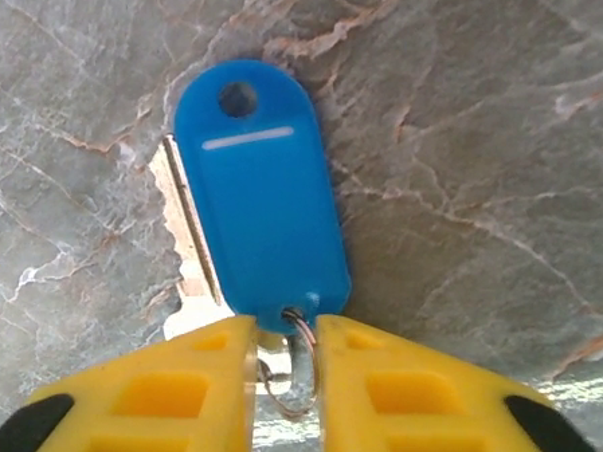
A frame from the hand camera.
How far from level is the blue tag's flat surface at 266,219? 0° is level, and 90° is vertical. 7 deg
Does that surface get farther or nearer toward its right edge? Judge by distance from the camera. nearer
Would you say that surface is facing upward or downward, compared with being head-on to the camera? down
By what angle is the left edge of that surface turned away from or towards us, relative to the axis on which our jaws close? 9 deg away
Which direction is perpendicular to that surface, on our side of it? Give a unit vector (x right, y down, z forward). [-0.14, 0.50, -0.85]
